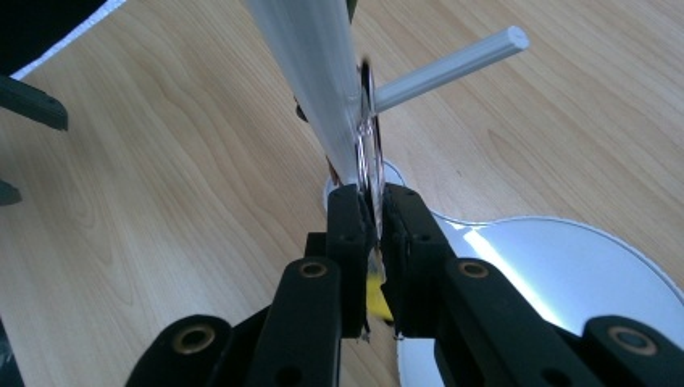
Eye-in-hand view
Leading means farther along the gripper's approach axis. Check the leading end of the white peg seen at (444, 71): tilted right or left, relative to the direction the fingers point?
left
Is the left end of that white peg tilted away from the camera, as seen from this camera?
yes
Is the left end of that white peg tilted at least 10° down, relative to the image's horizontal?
yes
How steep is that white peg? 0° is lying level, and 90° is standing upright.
32°
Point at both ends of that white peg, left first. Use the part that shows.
(373, 103) and (527, 34)
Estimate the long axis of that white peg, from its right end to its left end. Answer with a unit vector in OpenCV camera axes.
[-0.74, 0.20, 0.64]
